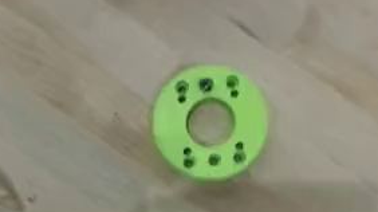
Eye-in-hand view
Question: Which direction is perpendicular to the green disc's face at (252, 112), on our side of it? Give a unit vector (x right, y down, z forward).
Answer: x=0.01, y=-0.18, z=-0.98

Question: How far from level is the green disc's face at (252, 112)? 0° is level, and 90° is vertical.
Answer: 0 deg

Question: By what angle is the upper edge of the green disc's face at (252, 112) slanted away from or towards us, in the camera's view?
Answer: Away by 9 deg

